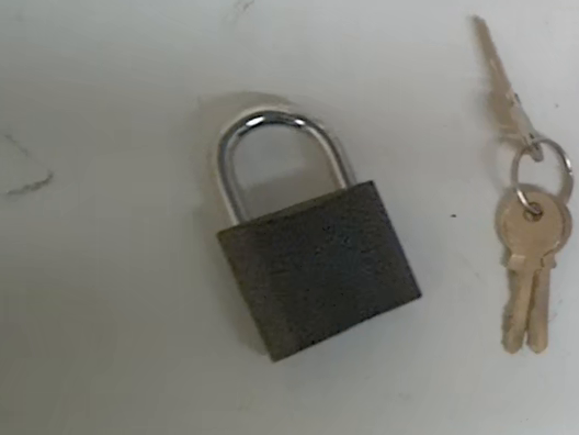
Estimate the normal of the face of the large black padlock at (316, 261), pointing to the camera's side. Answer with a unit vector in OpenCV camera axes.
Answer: x=0.07, y=-0.18, z=-0.98
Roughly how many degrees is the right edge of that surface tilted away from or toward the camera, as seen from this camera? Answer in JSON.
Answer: {"direction": "away", "degrees": 5}
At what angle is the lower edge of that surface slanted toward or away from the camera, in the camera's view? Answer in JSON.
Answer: {"direction": "toward", "degrees": 8}
